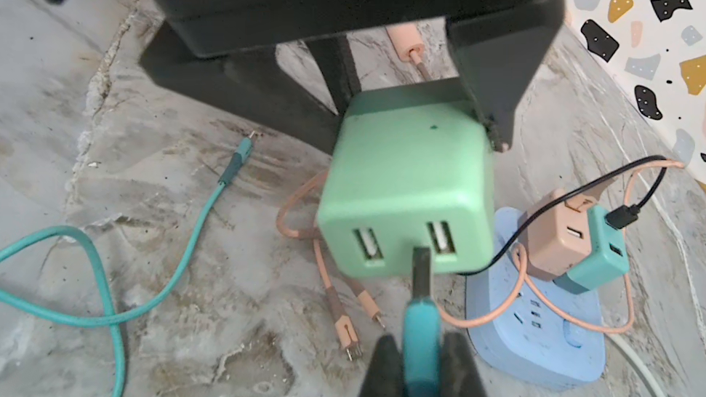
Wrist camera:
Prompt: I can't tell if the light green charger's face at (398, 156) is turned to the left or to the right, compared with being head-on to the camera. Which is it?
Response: Left

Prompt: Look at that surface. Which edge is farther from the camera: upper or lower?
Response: Upper

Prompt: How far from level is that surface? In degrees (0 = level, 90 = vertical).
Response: 45 degrees

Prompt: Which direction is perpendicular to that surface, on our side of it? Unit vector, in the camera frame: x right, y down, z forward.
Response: [-0.31, -0.67, -0.68]

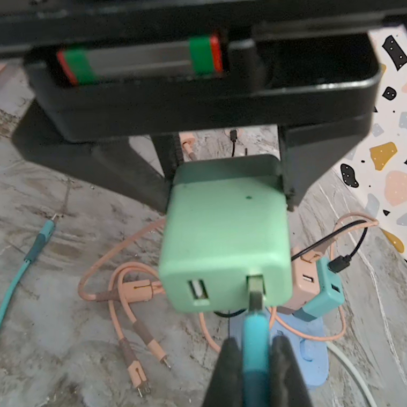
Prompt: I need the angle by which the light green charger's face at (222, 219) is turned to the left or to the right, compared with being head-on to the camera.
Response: Left by 12 degrees

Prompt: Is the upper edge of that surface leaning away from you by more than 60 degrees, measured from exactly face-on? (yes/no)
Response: No

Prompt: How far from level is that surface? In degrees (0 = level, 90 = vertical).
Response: 44 degrees

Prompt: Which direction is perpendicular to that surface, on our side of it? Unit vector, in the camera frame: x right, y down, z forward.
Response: [-0.19, -0.68, -0.71]

